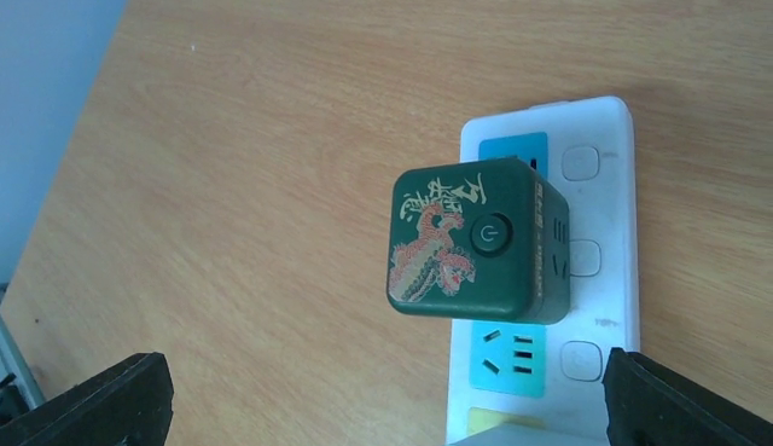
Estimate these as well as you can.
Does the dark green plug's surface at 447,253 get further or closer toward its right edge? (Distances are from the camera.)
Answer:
Closer
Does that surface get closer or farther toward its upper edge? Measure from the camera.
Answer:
Farther
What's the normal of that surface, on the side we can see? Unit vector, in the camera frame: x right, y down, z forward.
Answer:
(-0.54, -0.19, -0.82)
